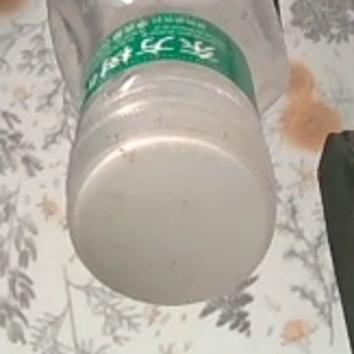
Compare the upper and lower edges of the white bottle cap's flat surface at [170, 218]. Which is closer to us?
upper

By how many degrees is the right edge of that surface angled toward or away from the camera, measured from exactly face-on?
4° away

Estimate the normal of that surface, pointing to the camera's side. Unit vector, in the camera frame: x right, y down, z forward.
(0.07, 0.51, -0.86)

